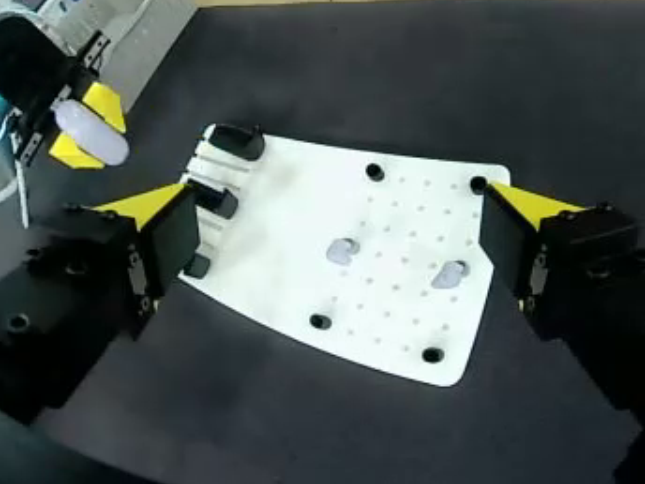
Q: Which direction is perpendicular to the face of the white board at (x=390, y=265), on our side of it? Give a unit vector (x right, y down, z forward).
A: (-0.41, -0.27, -0.87)
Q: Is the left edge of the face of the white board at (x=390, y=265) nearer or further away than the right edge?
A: Further away.
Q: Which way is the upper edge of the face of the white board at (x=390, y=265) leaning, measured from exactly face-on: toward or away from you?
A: Away.
